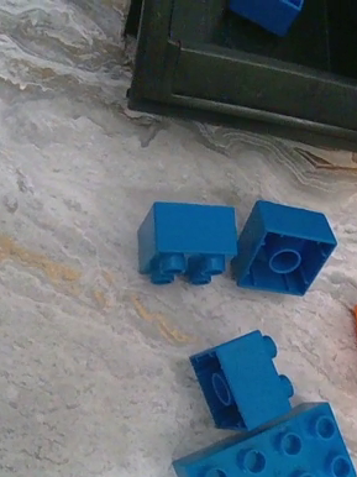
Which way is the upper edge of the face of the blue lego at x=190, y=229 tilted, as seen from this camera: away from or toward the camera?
away from the camera
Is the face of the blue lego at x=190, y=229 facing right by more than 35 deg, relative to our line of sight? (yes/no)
no
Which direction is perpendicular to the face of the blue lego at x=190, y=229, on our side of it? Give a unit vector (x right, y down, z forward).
[0.25, -0.32, -0.92]
